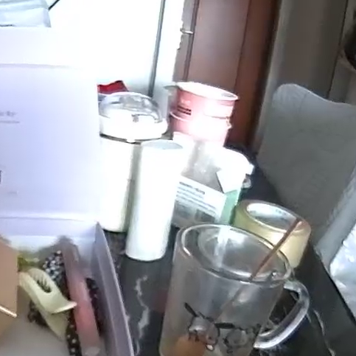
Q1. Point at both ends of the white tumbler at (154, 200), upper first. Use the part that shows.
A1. (165, 139) and (142, 261)

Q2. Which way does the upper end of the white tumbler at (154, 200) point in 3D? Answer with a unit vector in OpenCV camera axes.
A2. (0.19, -0.93, -0.32)

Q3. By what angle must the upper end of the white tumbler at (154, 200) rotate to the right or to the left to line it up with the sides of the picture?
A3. Turn it 10 degrees left

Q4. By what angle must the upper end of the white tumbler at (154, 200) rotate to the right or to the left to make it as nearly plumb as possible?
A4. 0 degrees

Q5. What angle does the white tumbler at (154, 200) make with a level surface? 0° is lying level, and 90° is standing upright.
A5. 90 degrees

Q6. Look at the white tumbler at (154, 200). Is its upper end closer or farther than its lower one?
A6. Closer

